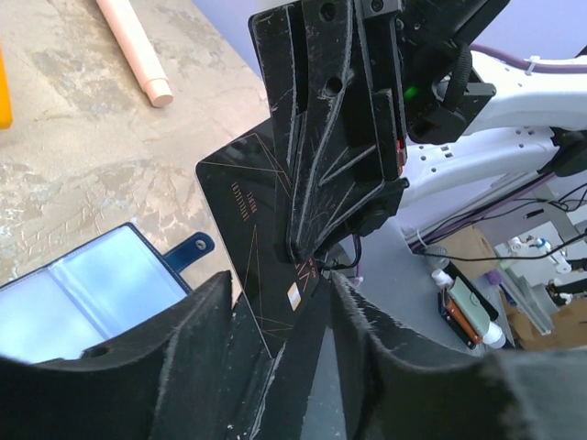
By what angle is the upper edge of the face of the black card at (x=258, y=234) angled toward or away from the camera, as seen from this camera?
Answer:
0 degrees
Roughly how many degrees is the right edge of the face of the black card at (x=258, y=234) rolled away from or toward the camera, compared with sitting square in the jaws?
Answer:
away by 60 degrees
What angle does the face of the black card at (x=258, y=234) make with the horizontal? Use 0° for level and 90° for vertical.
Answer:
30 degrees
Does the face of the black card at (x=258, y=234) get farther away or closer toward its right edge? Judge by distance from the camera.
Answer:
farther away
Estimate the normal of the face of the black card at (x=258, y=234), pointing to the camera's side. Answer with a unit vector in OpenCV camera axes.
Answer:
(0.87, -0.02, -0.50)
